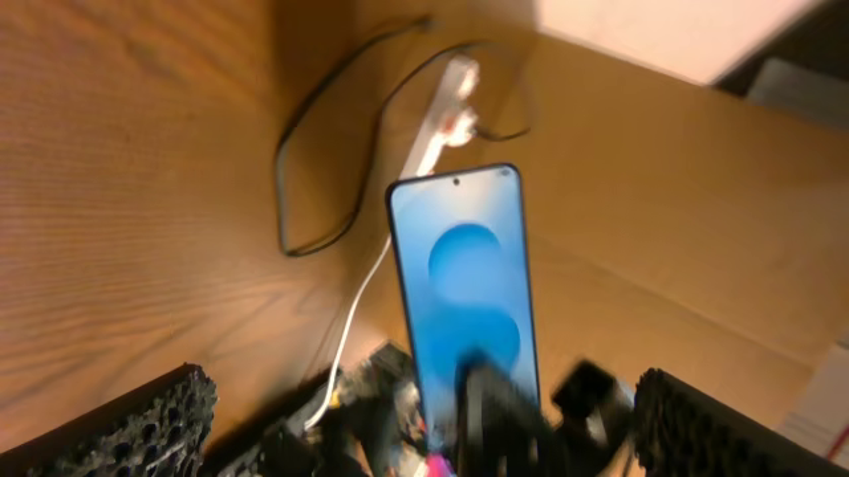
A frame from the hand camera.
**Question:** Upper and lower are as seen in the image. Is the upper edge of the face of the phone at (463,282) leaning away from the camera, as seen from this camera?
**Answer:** No

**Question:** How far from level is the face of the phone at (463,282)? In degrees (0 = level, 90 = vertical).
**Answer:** 60°

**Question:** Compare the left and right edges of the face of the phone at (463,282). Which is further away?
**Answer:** Right

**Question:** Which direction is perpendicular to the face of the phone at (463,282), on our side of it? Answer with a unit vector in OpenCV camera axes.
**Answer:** x=0.23, y=0.18, z=-0.96

